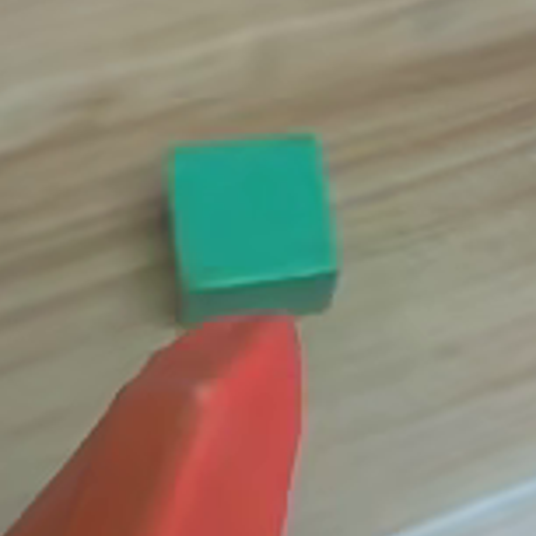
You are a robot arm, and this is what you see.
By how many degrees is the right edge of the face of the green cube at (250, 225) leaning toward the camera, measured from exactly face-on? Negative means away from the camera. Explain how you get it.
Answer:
Normal (right, down, forward): (0.04, -0.29, -0.96)
Result: -2
